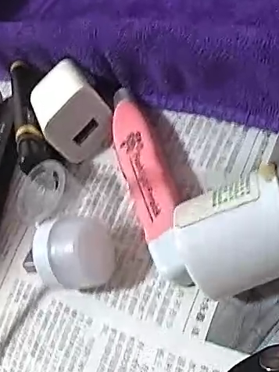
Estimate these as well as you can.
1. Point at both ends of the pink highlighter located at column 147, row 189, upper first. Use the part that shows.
column 123, row 87 and column 180, row 288
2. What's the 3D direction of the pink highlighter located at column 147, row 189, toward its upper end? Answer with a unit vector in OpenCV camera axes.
x=-0.21, y=-0.73, z=0.65
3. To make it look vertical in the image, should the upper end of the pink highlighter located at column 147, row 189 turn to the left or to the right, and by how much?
turn it to the right by 16 deg
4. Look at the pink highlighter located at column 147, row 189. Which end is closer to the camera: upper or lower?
the lower end
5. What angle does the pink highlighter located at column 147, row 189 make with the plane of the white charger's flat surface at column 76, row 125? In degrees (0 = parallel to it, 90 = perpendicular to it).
73 deg
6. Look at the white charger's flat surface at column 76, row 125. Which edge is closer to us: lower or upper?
the upper edge
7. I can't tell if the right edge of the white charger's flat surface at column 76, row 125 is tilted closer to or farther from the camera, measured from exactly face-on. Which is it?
farther from the camera
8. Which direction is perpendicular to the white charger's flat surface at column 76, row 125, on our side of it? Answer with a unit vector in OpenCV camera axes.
x=0.40, y=0.53, z=-0.75
